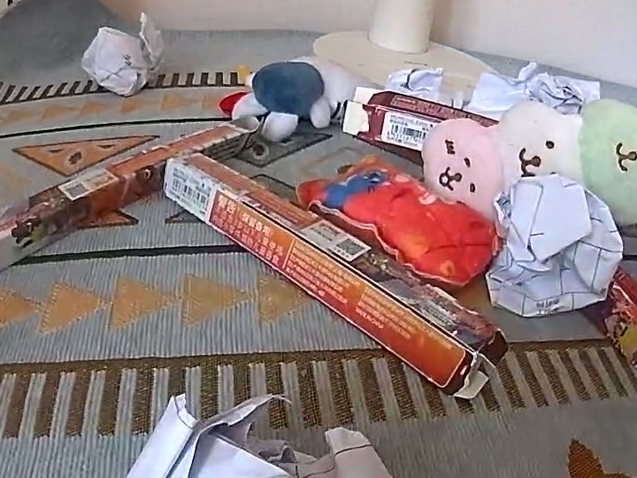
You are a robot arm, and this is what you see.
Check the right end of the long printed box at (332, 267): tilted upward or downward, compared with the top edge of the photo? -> downward
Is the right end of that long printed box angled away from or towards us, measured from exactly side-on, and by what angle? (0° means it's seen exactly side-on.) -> towards us by 28 degrees
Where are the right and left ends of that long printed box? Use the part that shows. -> (491, 375) and (167, 168)
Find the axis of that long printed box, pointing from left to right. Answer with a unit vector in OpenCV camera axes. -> (0.76, 0.46, -0.46)
